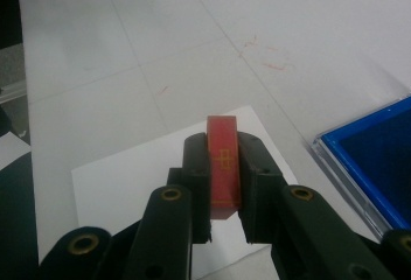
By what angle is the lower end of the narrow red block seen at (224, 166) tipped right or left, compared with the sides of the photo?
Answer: Right by 2°.
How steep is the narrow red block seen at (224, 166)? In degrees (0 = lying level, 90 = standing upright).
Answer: 2°.
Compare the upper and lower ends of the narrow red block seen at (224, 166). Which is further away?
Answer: Upper.
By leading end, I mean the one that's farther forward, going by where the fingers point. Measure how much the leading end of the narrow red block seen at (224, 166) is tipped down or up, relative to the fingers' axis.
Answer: Up by 44°.
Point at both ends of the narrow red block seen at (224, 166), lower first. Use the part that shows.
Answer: (225, 218) and (222, 115)
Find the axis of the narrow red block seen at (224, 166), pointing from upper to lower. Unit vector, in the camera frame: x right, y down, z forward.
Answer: x=-0.01, y=0.88, z=-0.48
